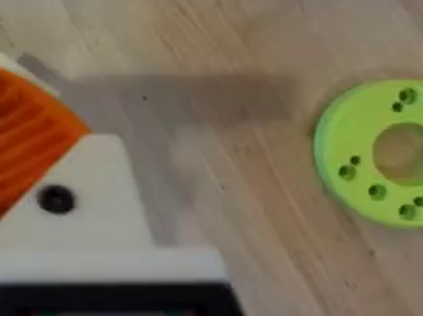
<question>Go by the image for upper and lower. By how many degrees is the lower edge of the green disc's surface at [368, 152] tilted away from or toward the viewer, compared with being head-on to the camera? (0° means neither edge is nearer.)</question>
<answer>7° away</answer>
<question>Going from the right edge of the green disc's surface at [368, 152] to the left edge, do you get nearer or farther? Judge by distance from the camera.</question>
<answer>Nearer</answer>
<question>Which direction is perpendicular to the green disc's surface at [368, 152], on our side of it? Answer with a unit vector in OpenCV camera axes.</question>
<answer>[0.18, 0.14, -0.97]</answer>
